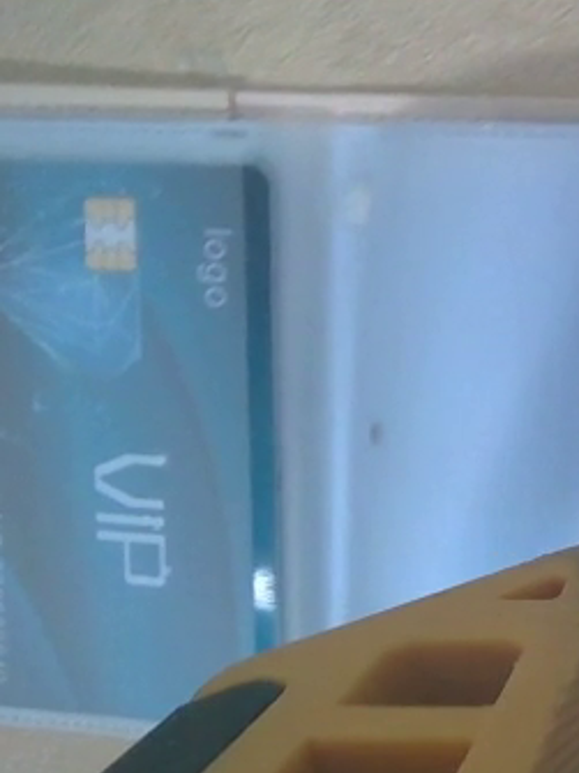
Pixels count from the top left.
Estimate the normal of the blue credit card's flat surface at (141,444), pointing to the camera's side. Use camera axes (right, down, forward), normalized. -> x=-0.51, y=0.23, z=-0.83
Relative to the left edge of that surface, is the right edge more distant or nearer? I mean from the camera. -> Nearer.
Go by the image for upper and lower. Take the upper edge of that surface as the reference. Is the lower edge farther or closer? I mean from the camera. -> Farther.
